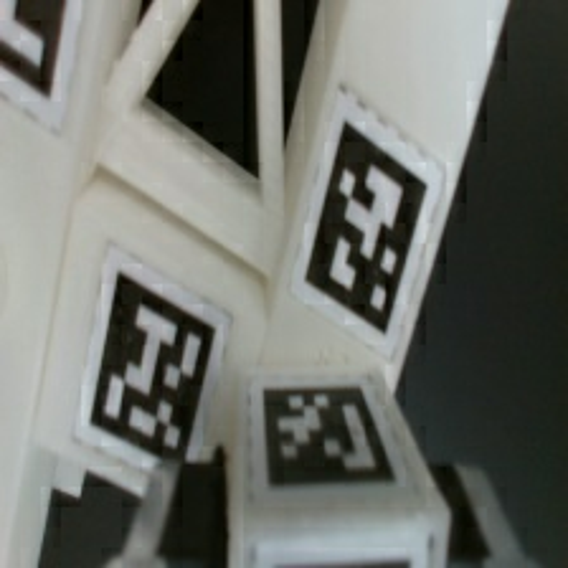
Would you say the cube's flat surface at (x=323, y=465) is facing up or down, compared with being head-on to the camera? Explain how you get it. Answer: Normal (right, down, forward): (0.05, -0.96, -0.27)
Result: up
